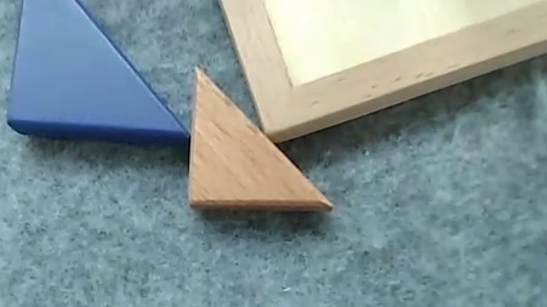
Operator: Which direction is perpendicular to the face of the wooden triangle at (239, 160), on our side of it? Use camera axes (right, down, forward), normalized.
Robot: (-0.05, -0.29, -0.95)
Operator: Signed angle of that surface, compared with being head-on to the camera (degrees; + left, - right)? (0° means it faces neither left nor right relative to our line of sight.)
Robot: 7
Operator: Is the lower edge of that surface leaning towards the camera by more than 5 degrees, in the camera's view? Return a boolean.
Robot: True
